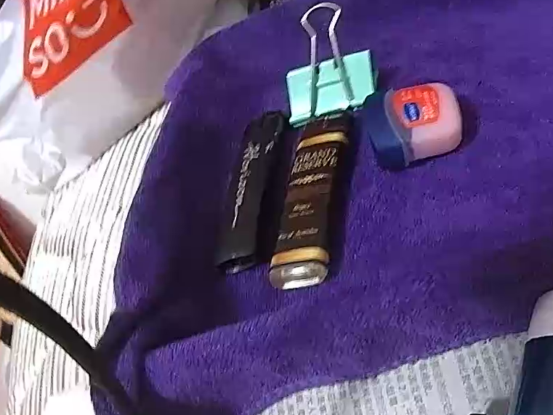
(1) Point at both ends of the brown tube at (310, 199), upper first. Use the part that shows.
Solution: (328, 108) and (299, 291)
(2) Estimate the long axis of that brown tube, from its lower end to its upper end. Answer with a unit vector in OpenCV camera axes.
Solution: (0.14, -0.79, 0.60)
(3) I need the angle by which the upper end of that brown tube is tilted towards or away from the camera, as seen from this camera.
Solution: 40° away
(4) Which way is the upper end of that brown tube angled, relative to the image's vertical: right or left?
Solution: Right
